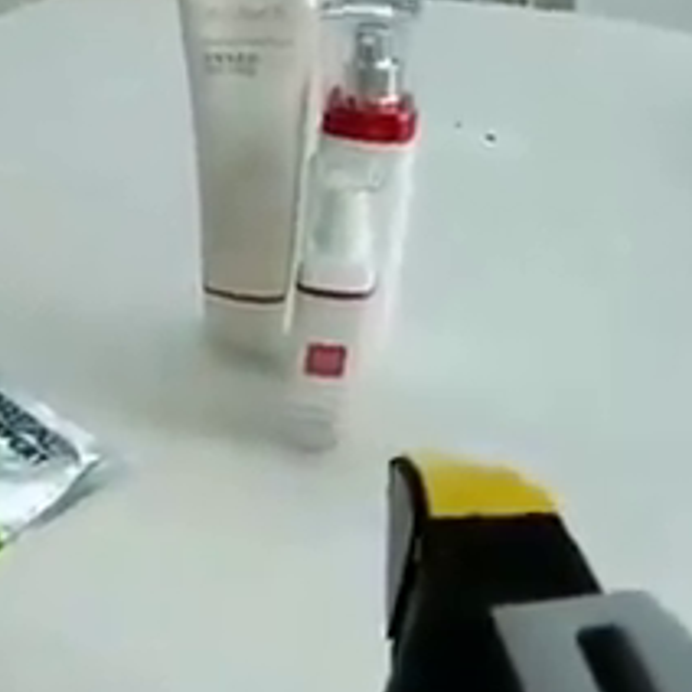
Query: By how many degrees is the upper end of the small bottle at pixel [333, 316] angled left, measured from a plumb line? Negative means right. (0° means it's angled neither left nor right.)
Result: -1
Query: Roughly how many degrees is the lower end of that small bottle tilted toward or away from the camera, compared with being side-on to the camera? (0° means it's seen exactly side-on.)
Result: 33 degrees away
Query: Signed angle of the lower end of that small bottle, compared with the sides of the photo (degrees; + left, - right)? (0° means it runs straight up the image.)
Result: 9
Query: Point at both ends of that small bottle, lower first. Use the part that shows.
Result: [307, 449] and [351, 181]
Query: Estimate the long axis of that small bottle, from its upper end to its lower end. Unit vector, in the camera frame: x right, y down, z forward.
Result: [-0.14, 0.82, 0.56]
